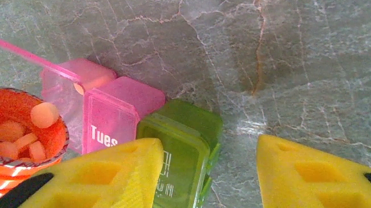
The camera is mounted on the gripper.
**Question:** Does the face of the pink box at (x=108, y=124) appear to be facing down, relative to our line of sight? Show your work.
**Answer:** Normal (right, down, forward): (-0.46, 0.38, -0.80)
Result: yes

